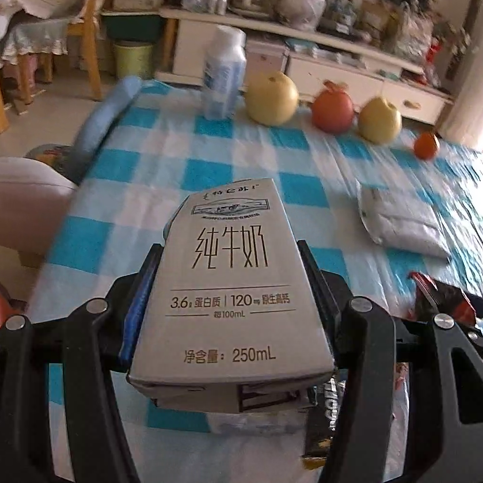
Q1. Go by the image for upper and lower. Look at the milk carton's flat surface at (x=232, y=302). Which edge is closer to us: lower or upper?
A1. the lower edge

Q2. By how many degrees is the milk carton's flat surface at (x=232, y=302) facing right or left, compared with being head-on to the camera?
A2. left by 6 deg

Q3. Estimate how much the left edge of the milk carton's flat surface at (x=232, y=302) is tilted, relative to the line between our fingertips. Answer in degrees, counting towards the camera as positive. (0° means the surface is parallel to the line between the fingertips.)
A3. -6

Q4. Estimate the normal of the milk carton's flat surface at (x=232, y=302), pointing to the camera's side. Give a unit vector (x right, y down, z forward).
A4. [-0.07, -0.81, -0.59]

